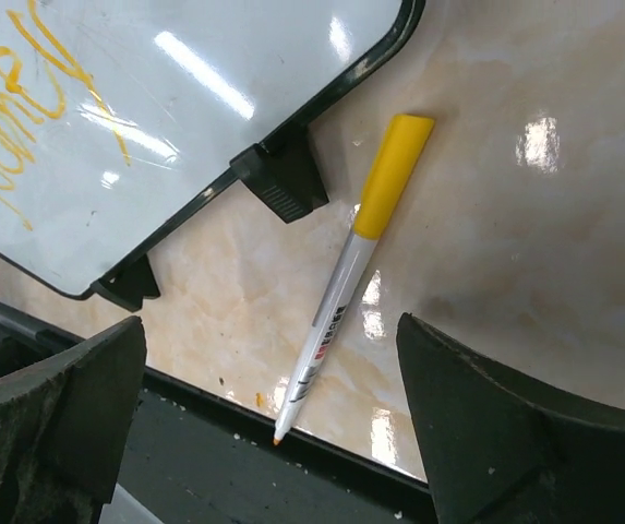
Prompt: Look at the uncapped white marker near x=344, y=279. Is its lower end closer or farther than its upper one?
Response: farther

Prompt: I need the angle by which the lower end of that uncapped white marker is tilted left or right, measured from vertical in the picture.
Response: 23° left

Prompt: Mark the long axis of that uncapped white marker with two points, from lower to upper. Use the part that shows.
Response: x=274, y=444 and x=415, y=111

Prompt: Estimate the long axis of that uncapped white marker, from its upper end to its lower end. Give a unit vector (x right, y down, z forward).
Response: x=-0.29, y=0.81, z=0.50

